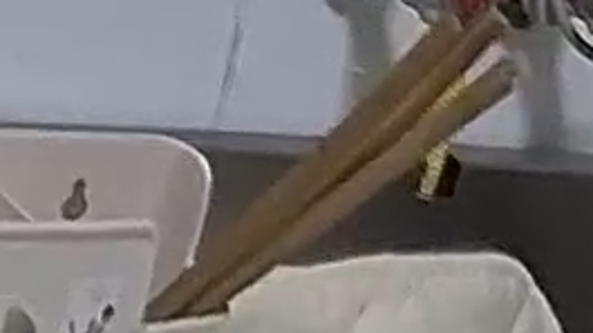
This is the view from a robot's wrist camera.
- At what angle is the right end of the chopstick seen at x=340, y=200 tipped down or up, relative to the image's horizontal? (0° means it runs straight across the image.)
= up by 36°
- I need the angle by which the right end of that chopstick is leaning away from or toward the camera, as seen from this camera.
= toward by 13°
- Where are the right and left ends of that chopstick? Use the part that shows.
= x=517, y=66 and x=156, y=329
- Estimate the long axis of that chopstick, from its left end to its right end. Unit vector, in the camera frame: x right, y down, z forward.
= x=0.79, y=-0.56, z=-0.24
